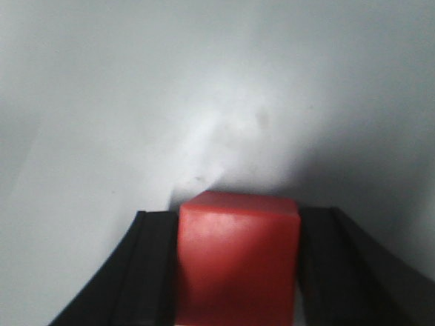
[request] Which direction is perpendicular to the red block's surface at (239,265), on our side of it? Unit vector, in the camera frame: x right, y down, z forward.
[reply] x=-0.03, y=0.06, z=-1.00
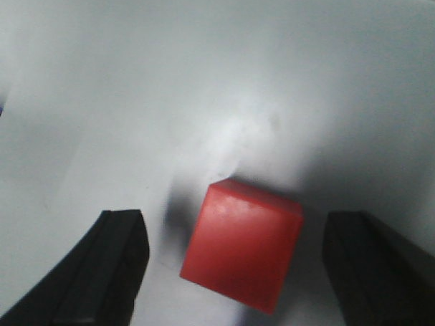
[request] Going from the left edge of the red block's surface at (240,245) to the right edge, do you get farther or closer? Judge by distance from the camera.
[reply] closer
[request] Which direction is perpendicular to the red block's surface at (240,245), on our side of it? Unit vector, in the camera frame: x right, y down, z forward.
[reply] x=-0.22, y=-0.03, z=-0.98
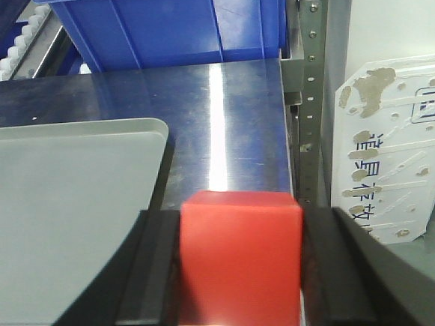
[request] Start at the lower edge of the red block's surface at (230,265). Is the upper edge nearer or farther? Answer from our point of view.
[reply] nearer
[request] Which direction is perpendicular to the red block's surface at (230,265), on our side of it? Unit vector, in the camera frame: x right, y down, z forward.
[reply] x=-0.03, y=0.21, z=-0.98
